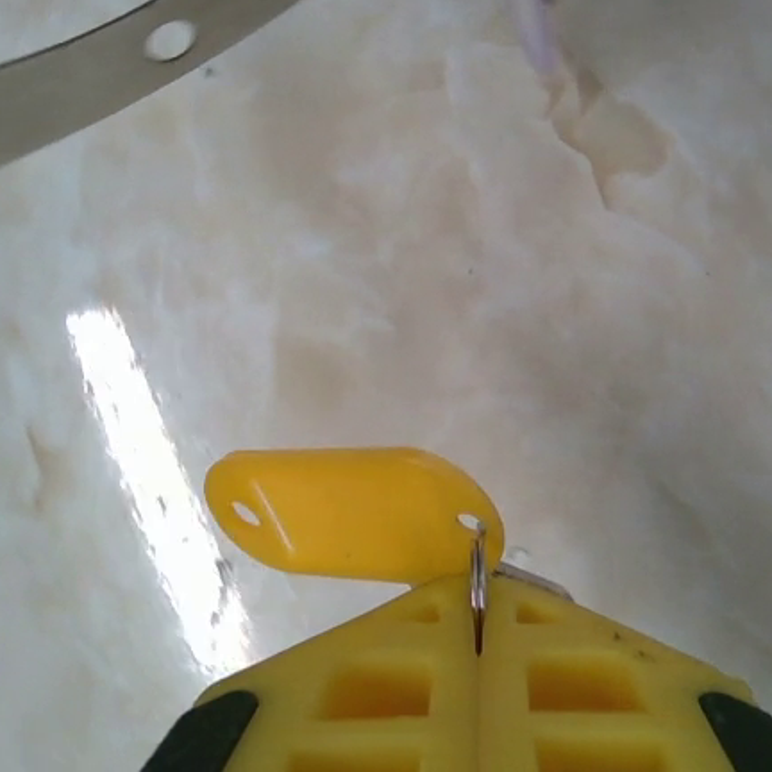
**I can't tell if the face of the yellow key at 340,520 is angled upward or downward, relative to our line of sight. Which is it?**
downward

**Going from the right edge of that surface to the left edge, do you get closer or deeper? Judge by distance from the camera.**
deeper

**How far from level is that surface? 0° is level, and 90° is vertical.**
36°

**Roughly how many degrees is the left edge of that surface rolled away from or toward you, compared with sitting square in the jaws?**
17° away from me

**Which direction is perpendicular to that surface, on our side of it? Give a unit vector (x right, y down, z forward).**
(-0.40, 0.41, -0.82)

